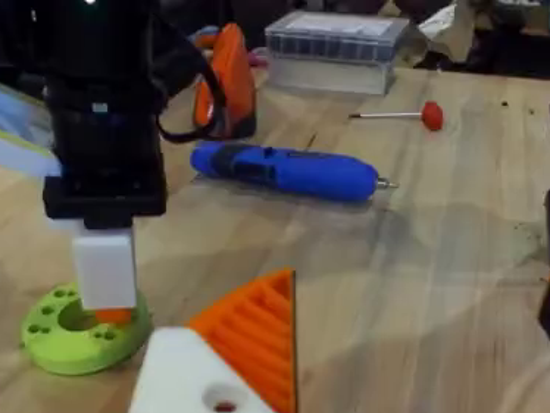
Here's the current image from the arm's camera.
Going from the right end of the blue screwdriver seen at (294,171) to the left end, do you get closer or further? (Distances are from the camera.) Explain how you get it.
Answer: Ends: left (192,153); right (396,188)
Axis, right to left (right, down, forward): x=-0.92, y=-0.18, z=0.36
Result: Further
